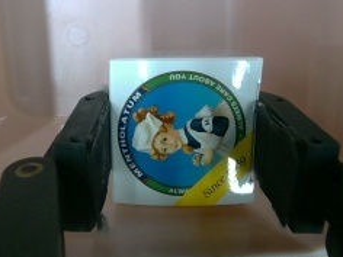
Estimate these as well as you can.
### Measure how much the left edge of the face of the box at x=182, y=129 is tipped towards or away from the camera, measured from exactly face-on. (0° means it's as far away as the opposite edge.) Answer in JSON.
{"direction": "towards", "degrees": 4}

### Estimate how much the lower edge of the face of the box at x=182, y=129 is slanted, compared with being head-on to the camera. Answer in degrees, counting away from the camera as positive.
13

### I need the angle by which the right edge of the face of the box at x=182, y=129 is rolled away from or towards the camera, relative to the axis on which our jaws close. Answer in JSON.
{"direction": "towards", "degrees": 2}

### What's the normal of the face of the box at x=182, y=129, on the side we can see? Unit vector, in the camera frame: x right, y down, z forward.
x=0.03, y=0.23, z=-0.97

